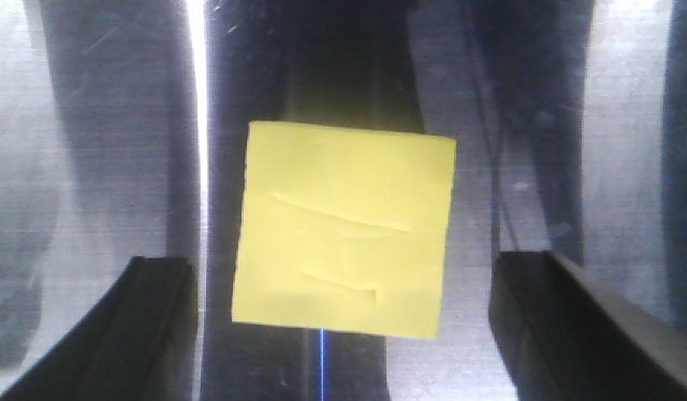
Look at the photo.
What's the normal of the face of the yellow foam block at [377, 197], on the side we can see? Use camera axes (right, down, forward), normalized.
[-0.01, 0.10, -1.00]
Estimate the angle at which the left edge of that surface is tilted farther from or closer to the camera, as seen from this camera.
closer by 3°
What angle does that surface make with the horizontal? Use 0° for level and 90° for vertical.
2°
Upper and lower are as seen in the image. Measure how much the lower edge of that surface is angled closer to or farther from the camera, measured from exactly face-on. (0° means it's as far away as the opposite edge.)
farther by 5°
